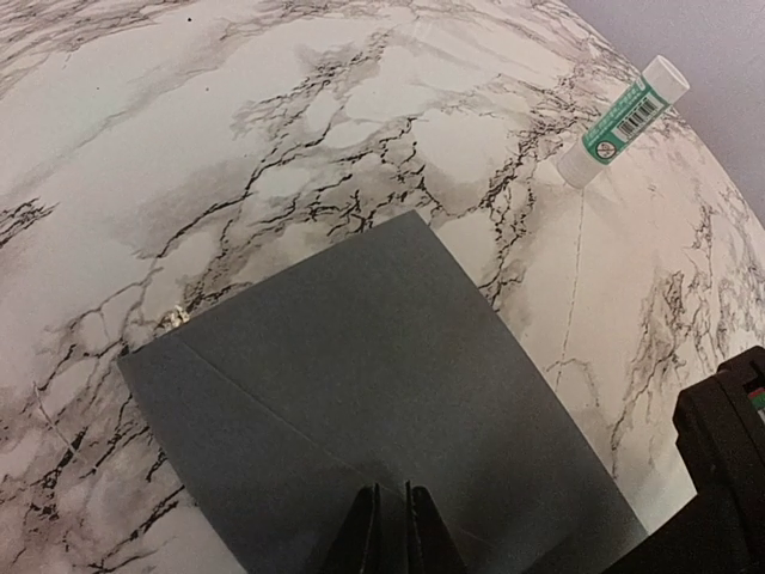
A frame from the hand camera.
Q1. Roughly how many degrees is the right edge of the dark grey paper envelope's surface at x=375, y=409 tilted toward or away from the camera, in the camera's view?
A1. away by 16 degrees

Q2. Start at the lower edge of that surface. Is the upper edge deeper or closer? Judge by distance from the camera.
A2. deeper

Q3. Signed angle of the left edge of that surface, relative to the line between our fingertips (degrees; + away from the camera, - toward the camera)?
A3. -19

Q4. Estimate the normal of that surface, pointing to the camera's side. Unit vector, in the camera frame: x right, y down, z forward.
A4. x=0.30, y=-0.42, z=-0.86

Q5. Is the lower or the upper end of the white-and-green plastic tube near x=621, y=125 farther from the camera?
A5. lower

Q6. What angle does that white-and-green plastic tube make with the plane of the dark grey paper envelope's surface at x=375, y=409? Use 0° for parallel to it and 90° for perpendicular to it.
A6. 89 degrees

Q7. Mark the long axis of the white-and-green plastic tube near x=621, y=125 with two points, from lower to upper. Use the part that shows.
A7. x=565, y=180 and x=676, y=68

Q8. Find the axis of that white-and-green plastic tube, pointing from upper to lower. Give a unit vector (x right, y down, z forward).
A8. x=-0.29, y=0.41, z=0.86

